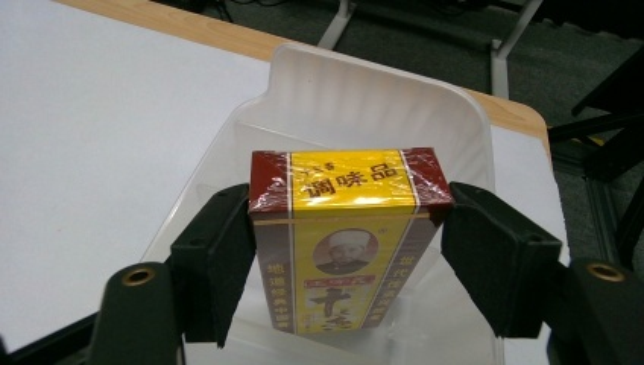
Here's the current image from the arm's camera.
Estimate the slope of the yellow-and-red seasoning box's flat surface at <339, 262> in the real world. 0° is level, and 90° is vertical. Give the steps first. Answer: Normal (right, down, forward): (0.08, 0.74, -0.66)
Up: (0.12, -0.55, -0.83)
Result: 81°
